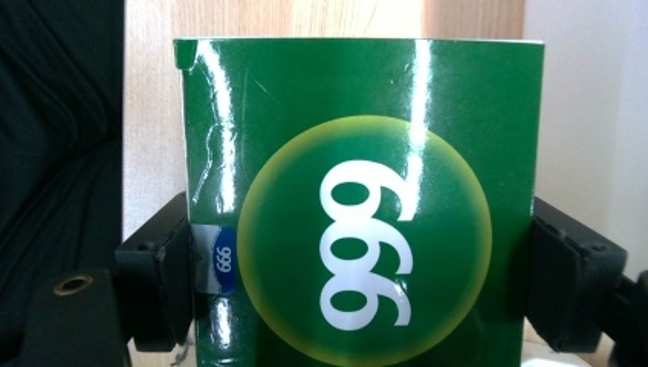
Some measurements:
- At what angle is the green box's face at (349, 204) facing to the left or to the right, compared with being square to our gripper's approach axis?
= 0°
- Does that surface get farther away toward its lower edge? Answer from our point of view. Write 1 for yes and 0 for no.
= 1
